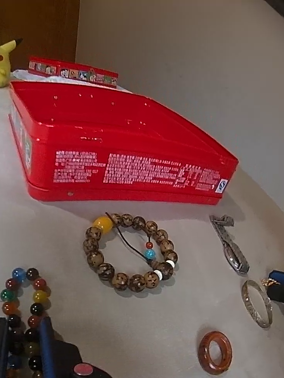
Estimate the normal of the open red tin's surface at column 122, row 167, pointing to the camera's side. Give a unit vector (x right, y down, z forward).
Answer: x=0.46, y=0.56, z=-0.68
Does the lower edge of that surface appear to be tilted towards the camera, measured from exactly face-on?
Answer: No
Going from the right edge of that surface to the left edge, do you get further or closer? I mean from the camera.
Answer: Closer
